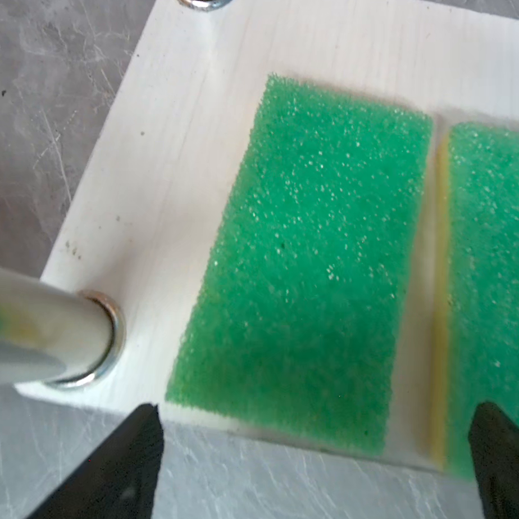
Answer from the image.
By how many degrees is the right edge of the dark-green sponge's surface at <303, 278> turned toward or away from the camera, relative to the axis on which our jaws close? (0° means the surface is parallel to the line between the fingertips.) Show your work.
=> Normal (right, down, forward): x=-0.08, y=-0.22, z=-0.97
Line between the fingertips: x=0.99, y=0.01, z=-0.15
Result: Away by 4 deg.
